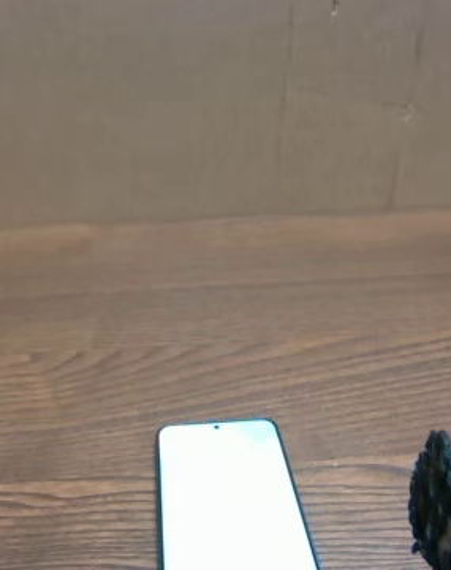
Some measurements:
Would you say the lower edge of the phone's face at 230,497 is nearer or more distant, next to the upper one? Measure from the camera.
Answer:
nearer
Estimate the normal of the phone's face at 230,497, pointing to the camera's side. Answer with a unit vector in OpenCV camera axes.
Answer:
[0.02, -0.85, -0.53]
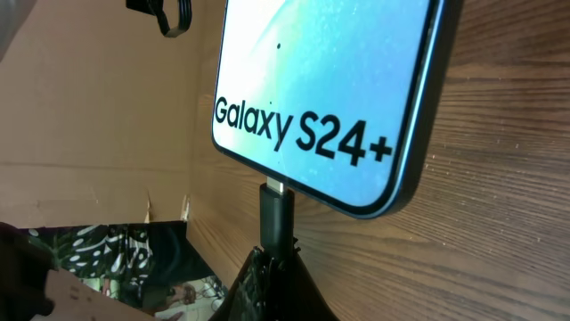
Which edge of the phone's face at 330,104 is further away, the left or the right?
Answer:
left
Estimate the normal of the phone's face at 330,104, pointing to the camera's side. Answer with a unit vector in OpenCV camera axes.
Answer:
[-0.70, -0.03, -0.71]
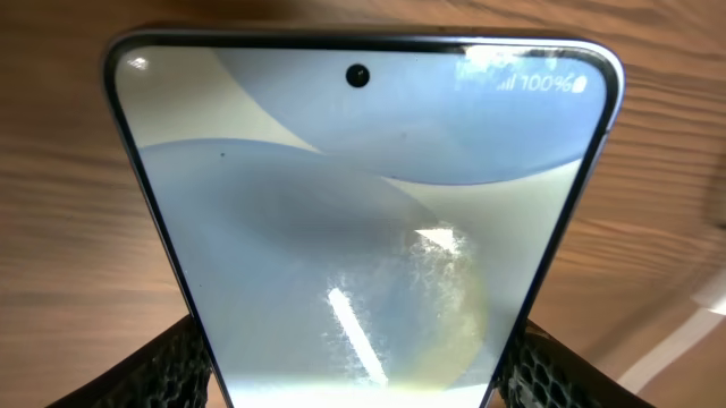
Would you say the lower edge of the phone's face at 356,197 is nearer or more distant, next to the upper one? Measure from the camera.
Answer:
more distant
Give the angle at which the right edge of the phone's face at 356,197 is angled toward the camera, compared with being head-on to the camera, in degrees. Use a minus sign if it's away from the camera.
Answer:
2
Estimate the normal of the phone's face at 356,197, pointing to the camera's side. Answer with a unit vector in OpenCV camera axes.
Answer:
[-0.02, 0.53, -0.85]
